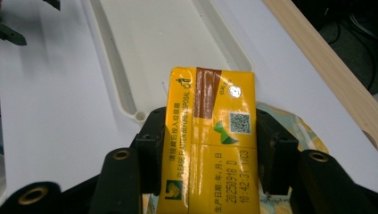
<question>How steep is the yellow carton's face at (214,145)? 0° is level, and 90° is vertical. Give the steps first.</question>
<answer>Normal (right, down, forward): (0.00, -0.36, -0.93)
Up: (0.07, -0.38, -0.92)
Result: 4°</answer>
